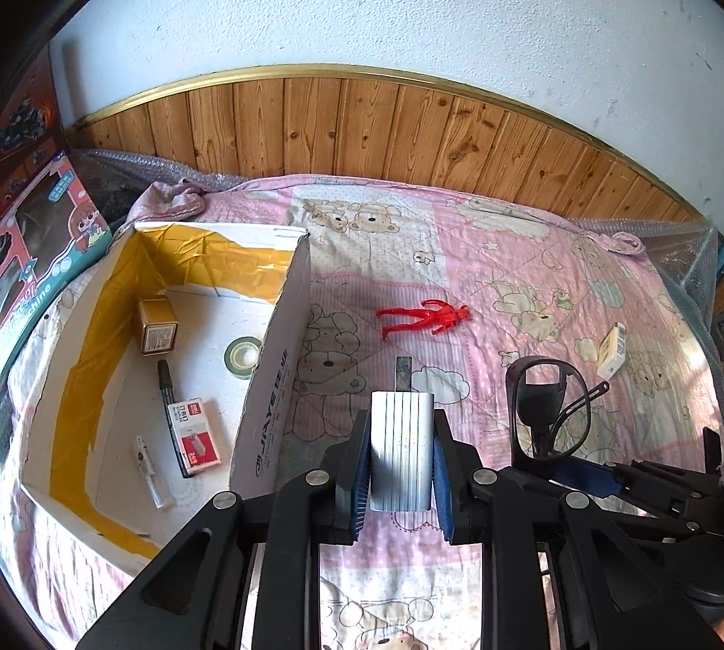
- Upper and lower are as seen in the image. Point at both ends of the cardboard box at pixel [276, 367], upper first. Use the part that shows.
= [314, 236] and [252, 500]
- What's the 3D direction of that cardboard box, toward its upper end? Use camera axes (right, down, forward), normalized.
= (0.13, -0.86, 0.49)
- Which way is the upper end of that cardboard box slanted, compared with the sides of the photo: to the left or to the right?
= right
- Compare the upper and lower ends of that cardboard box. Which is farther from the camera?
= upper
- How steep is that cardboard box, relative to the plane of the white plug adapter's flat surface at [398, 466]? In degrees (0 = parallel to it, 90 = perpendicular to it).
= 20 deg
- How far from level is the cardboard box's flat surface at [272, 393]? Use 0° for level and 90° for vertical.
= 89 deg
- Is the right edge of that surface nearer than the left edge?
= no
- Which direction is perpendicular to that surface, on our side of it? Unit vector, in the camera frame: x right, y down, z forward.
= (0.99, 0.14, -0.02)
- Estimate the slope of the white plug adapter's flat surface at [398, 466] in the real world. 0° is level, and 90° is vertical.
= 27 deg
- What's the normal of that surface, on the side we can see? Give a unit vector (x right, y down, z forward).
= (-0.14, -0.17, -0.98)
